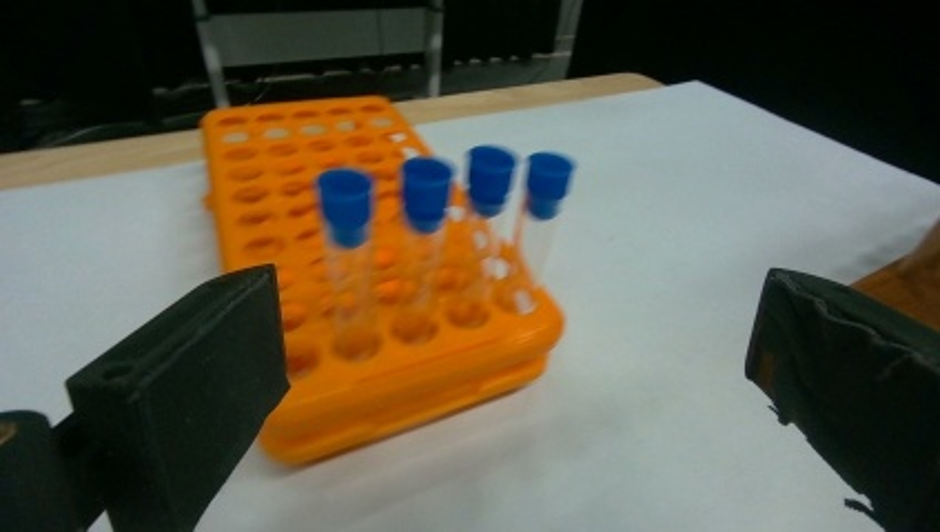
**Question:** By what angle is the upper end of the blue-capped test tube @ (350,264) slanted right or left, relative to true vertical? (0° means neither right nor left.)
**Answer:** 1 deg right.

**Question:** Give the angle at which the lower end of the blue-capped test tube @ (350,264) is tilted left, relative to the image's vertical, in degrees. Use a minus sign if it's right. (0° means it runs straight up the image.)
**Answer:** -3

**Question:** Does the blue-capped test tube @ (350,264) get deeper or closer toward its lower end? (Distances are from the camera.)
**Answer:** Deeper.

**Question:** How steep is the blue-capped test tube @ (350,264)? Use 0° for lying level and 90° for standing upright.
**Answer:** 84 deg.

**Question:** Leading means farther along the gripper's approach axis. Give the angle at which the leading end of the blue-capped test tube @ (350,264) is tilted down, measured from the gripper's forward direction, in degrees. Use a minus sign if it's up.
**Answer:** 61

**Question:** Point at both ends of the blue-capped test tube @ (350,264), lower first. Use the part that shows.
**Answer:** (356,359) and (344,169)

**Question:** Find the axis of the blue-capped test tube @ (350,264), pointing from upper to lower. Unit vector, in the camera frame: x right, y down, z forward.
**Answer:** [-0.14, 0.69, 0.72]

